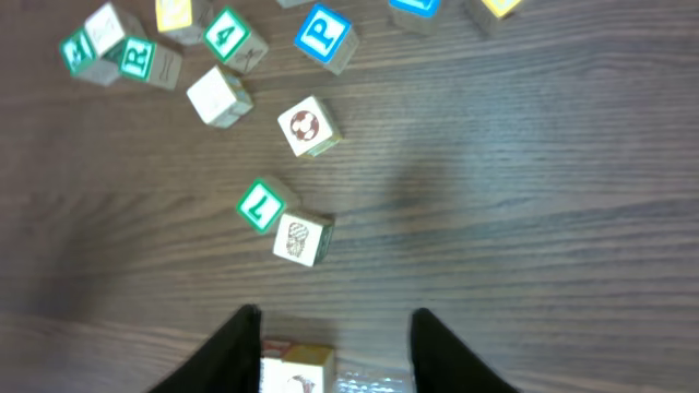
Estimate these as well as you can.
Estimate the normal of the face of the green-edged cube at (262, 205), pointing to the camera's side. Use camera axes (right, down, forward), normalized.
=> (-0.23, 0.05, -0.97)
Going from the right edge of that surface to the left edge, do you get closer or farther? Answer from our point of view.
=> Farther.
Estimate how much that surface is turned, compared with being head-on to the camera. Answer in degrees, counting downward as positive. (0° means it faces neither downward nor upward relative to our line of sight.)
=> 5
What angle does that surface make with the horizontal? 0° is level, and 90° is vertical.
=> 1°.
